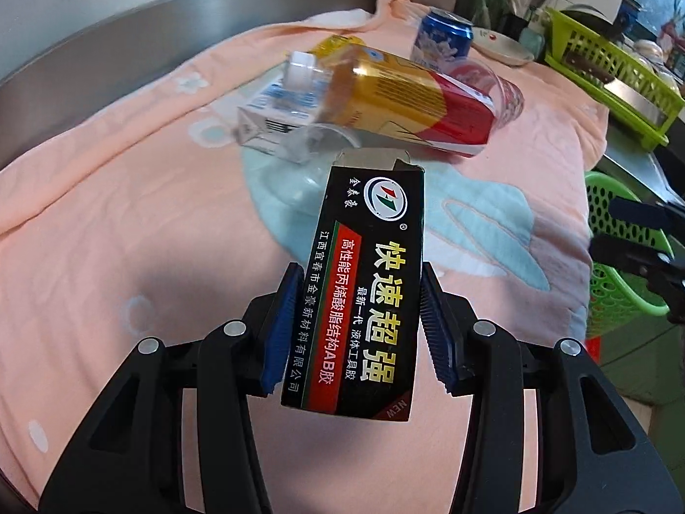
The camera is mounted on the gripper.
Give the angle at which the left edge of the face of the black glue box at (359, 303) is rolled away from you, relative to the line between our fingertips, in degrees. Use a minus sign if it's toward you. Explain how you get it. Normal (right, down, forward): [-0.03, -0.42, -0.91]
Line between the fingertips: [1.00, 0.01, -0.04]
Result: 0
